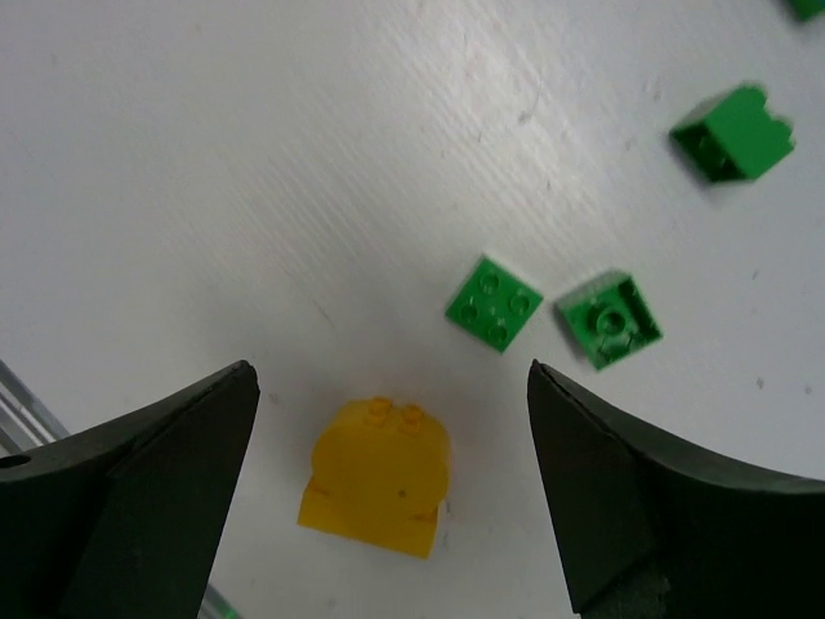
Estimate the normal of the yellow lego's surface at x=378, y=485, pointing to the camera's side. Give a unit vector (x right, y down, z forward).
[-0.08, 0.18, -0.98]
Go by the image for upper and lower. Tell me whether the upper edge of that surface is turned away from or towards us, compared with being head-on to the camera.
Towards us
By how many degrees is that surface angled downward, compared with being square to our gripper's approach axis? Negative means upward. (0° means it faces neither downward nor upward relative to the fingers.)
-40
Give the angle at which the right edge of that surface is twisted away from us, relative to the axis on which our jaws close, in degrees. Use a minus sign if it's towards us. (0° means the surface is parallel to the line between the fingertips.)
-4
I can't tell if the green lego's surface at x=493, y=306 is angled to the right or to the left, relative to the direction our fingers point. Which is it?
To the left
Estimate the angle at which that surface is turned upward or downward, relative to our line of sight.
8° downward
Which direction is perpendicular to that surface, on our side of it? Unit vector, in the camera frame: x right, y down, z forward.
[-0.13, 0.14, -0.98]
